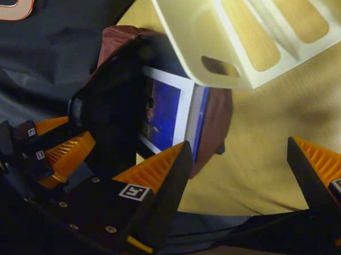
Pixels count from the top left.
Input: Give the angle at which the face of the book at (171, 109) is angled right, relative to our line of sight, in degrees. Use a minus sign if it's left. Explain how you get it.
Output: Normal (right, down, forward): (-0.76, 0.18, -0.62)
Result: -50
